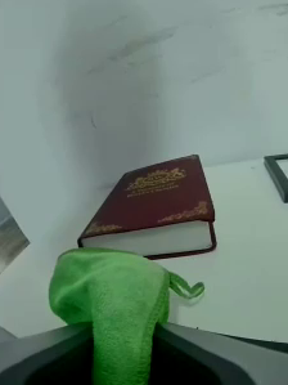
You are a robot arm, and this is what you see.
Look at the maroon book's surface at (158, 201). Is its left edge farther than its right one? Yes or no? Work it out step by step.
Normal (right, down, forward): (-0.32, -0.88, -0.36)
Result: Yes
